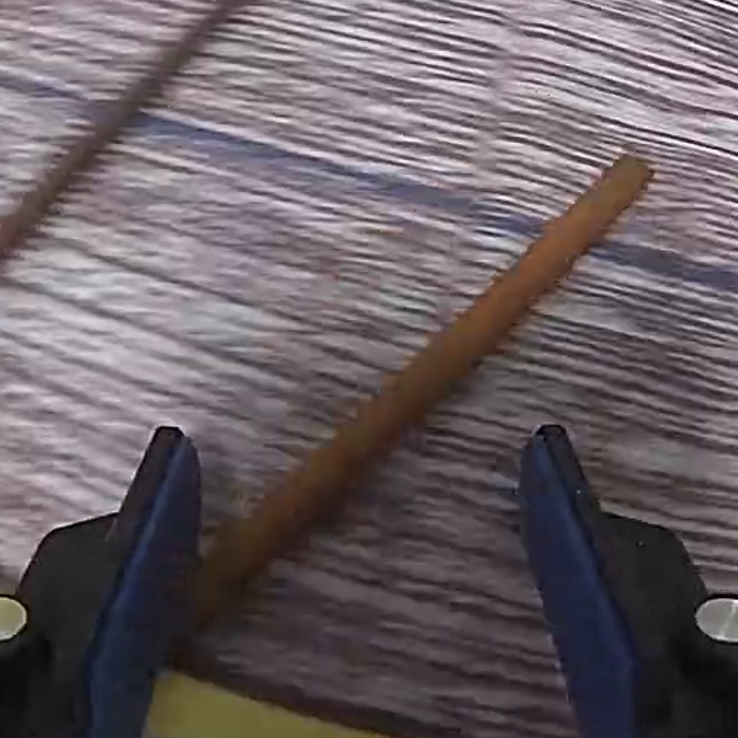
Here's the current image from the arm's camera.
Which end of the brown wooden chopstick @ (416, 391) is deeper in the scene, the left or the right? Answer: The right end
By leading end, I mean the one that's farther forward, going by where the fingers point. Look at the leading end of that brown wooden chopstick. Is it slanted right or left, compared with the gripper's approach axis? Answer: Right
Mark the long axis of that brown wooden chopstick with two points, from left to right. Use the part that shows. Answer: (178, 610) and (645, 160)
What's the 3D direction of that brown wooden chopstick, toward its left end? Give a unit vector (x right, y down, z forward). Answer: (-0.70, 0.65, -0.30)
